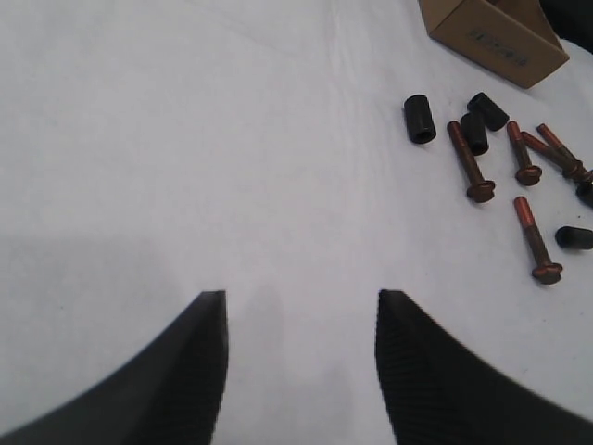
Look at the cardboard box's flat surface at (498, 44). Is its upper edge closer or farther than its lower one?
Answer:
closer
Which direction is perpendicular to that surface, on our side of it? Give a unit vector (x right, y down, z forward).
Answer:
x=0.02, y=0.87, z=-0.49
